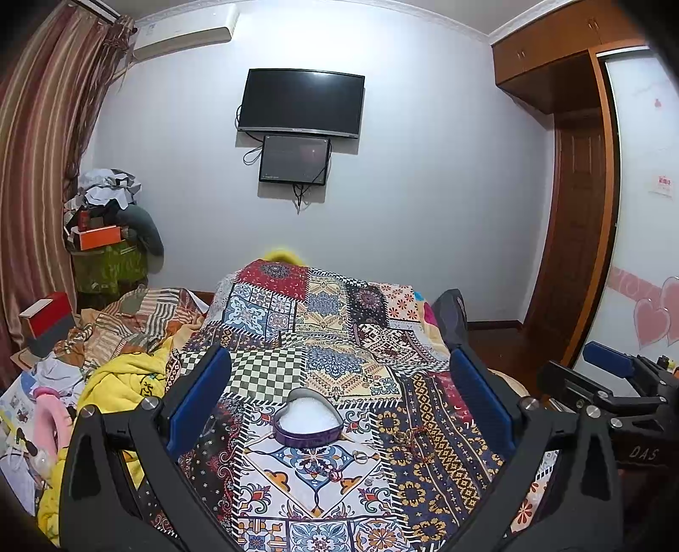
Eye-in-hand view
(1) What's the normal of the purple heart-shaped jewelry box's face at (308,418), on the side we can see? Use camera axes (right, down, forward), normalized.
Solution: x=0.15, y=-0.93, z=-0.35
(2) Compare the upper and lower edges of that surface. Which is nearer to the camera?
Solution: the lower edge
